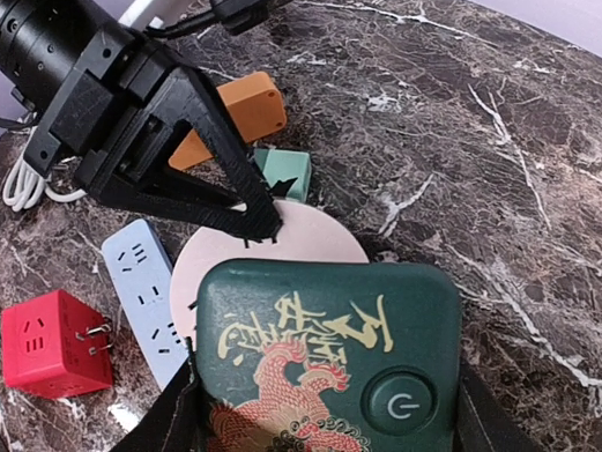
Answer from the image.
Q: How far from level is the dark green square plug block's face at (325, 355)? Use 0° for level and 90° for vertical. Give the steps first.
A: Normal (right, down, forward): x=-0.12, y=-0.14, z=-0.98
Up: x=-0.14, y=-0.48, z=-0.86
Result: 21°.
